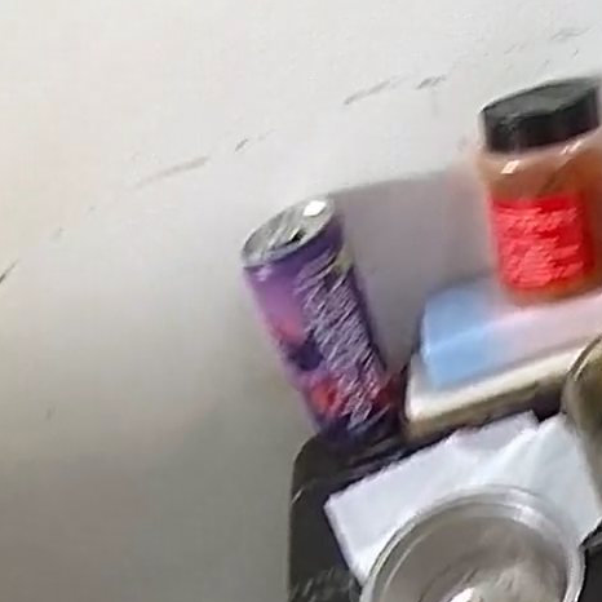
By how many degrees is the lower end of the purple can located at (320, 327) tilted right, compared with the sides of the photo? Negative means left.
23
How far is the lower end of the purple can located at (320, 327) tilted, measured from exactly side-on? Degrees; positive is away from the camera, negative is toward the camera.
28
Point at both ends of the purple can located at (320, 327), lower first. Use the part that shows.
(371, 439) and (276, 213)
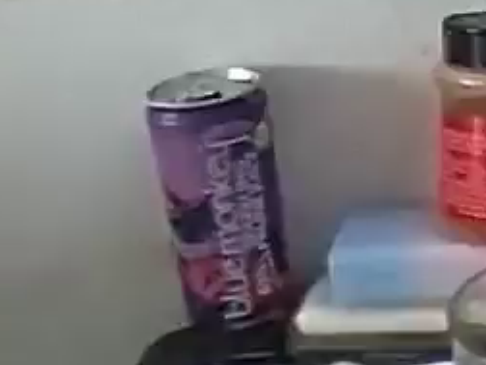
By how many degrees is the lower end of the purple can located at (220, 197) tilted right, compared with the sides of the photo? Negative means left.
9
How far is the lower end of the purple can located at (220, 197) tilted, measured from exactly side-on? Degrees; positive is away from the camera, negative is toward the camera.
23
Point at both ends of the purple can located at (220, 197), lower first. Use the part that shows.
(241, 325) and (199, 69)
